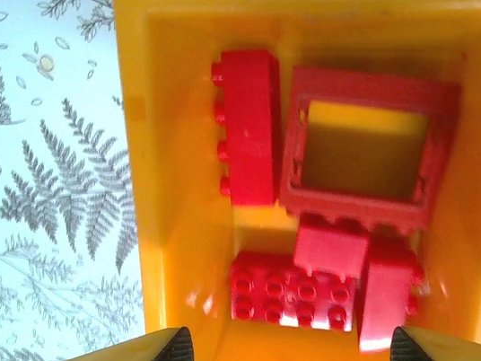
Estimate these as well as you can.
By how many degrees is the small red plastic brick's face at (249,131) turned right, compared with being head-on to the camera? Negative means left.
-14
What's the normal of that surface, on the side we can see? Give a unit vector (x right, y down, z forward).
(-0.27, 0.22, -0.94)
